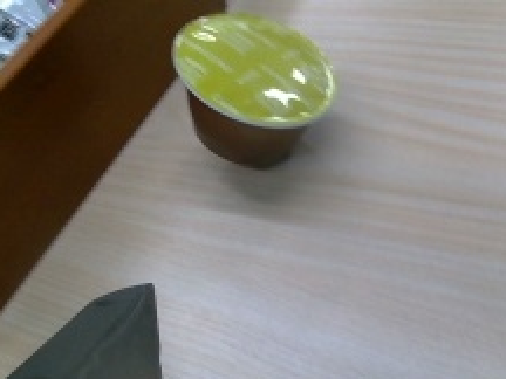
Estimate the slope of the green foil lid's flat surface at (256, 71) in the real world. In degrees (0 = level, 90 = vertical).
22 deg.
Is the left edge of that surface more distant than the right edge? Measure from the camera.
No.
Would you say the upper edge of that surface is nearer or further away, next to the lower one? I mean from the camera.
Further away.
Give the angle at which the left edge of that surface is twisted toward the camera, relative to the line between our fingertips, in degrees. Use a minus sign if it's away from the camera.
13
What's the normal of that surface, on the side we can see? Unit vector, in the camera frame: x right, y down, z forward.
[0.15, -0.59, -0.79]
